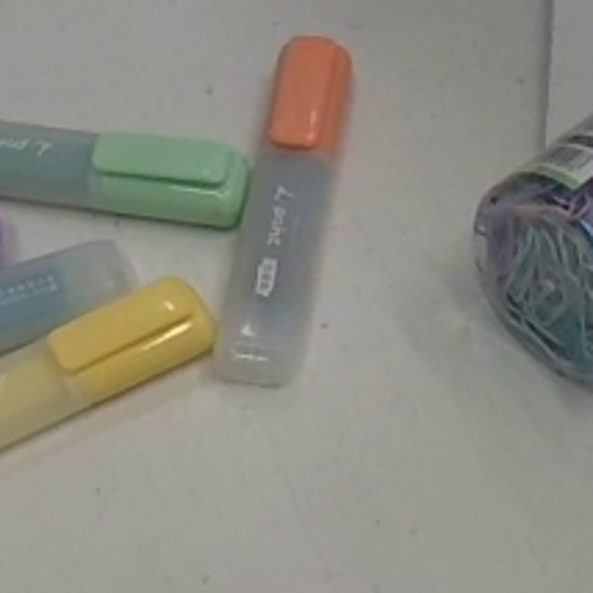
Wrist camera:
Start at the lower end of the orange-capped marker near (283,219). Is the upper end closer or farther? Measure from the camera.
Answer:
Farther
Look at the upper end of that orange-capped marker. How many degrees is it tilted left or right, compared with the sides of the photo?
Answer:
11° right
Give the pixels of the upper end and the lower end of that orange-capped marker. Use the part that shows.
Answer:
(319,36) and (251,383)
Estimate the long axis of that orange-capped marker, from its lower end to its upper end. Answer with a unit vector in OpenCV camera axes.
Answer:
(0.17, -0.83, 0.53)
